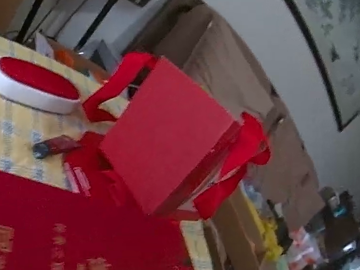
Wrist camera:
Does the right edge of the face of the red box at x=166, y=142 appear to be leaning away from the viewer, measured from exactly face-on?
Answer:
No.
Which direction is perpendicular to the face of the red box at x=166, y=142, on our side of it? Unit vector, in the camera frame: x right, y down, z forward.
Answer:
(-0.43, -0.25, -0.87)
